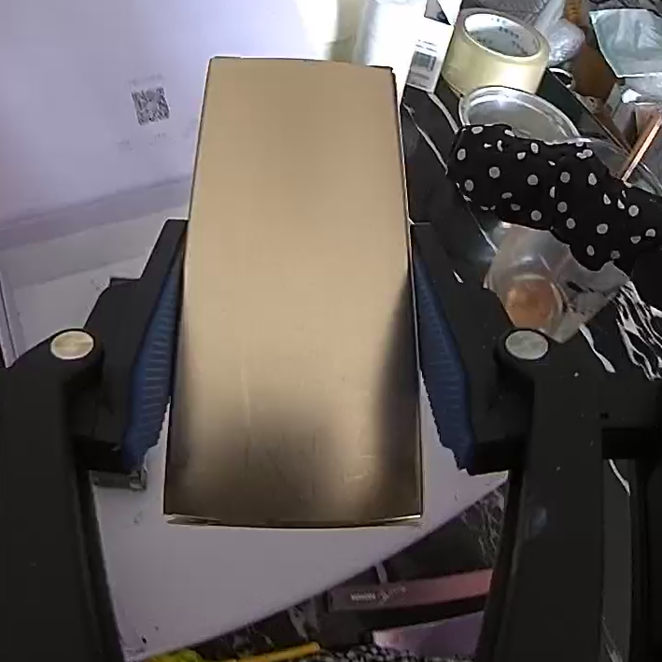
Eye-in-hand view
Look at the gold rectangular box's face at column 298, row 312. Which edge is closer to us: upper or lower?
Lower

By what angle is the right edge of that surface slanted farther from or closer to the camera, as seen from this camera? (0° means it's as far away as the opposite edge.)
Farther by 5 degrees

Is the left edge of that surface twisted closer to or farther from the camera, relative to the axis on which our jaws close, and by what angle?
Closer by 4 degrees

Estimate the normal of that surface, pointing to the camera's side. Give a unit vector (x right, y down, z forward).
(0.15, -0.17, -0.98)

